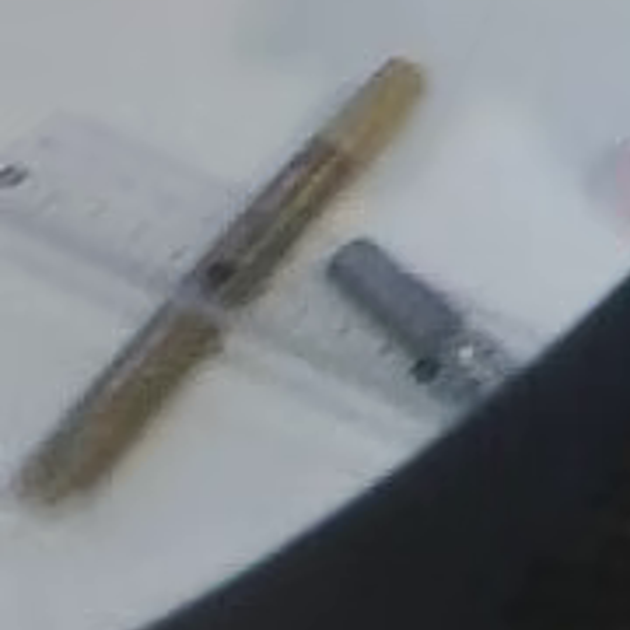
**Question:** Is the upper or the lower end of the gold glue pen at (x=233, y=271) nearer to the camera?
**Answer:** Lower.

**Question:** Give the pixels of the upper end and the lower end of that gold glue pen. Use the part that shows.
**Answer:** (x=413, y=64) and (x=32, y=503)

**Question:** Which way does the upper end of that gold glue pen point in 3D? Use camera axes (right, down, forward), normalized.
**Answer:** (0.52, -0.72, 0.45)

